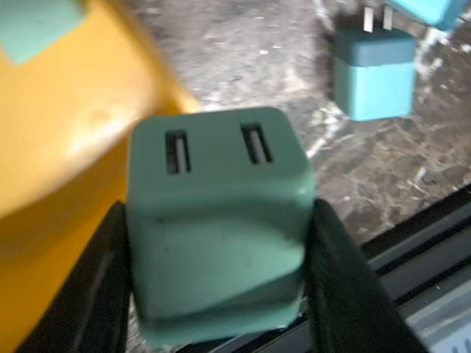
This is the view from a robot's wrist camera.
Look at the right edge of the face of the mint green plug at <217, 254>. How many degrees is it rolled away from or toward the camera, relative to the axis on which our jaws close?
7° away.
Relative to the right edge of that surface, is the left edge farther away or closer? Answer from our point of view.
Closer.
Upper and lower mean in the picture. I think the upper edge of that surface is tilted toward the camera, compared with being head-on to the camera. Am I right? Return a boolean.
True
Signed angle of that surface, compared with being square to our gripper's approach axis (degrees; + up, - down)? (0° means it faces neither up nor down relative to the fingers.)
10
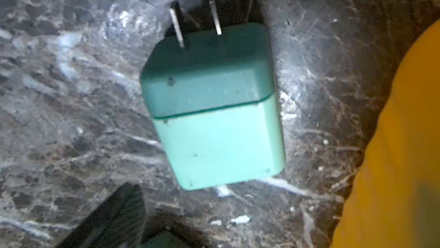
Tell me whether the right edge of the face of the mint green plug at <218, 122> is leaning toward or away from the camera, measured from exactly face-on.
Toward.
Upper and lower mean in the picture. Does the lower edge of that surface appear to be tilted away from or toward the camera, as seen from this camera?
Away.
